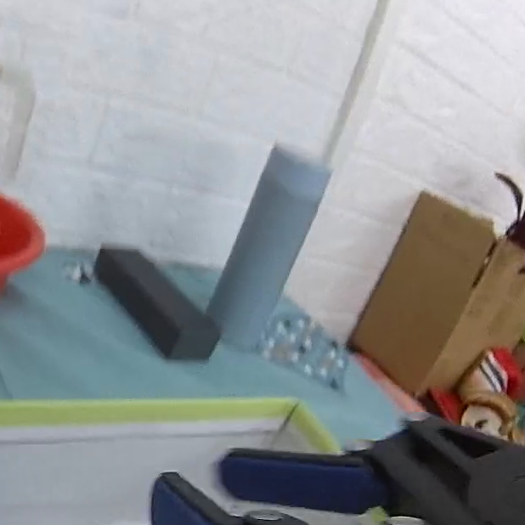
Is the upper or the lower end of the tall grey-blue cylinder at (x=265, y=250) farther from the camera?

lower

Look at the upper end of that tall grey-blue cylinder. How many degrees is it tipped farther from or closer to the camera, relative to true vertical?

farther by 1 degree

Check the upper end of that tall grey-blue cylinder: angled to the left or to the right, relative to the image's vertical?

right

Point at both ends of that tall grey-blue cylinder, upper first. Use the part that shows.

(x=303, y=157) and (x=223, y=342)

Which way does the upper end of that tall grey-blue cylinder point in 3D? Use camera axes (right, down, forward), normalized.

[0.40, -0.87, -0.28]

